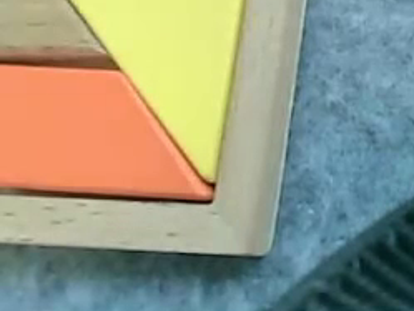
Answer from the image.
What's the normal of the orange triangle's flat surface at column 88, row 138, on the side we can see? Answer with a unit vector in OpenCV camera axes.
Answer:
[-0.48, -0.15, -0.86]
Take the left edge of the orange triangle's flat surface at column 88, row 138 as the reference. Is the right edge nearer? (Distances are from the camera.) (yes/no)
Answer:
yes
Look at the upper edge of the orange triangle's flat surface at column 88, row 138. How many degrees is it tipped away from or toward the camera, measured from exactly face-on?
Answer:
away by 13°
